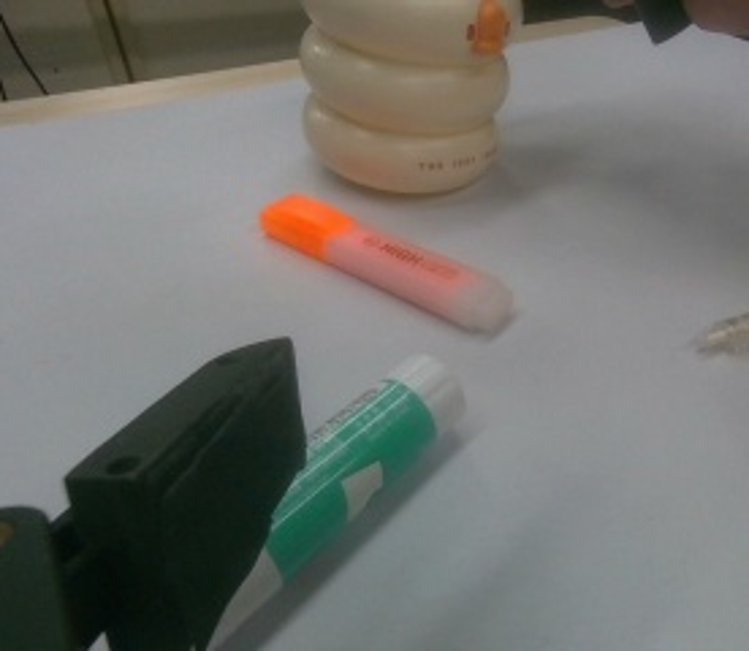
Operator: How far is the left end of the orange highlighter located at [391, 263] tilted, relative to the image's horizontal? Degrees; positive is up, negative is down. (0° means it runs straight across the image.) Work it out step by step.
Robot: Ends: left [264, 207]; right [509, 315]
Result: 24
